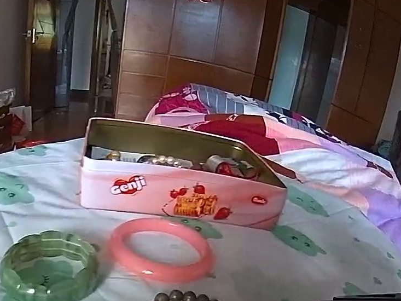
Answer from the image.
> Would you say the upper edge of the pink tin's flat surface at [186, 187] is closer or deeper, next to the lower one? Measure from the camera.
closer
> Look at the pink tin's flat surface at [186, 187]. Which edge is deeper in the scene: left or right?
right
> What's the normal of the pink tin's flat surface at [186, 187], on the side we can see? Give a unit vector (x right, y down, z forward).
(0.25, 0.28, -0.93)
